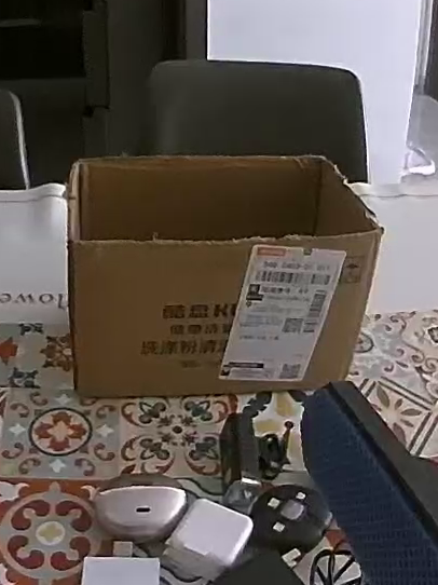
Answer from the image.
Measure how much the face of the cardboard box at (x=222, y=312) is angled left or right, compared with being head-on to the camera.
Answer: 11 degrees right
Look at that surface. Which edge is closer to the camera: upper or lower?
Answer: upper
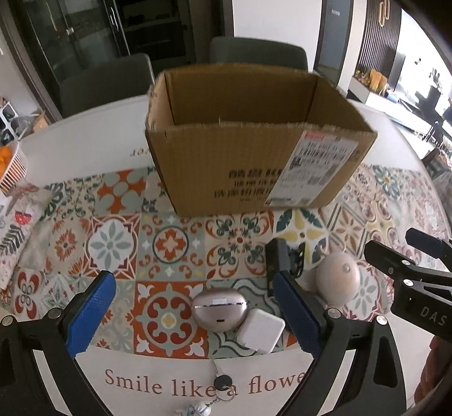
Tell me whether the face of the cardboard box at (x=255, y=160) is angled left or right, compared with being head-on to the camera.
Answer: right
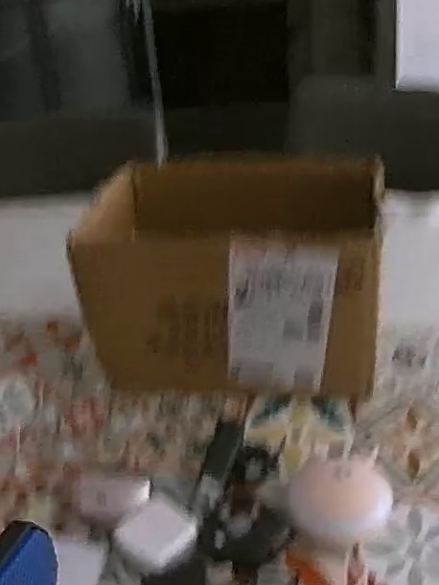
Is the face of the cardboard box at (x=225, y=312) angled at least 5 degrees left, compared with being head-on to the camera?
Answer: yep
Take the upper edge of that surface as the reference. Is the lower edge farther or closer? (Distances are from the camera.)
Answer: farther
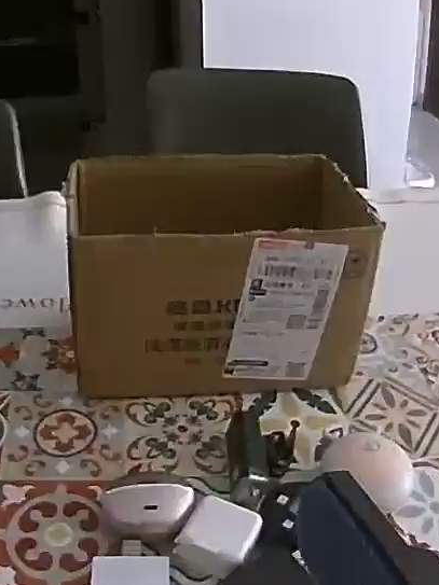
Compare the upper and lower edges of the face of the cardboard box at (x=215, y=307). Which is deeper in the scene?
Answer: lower
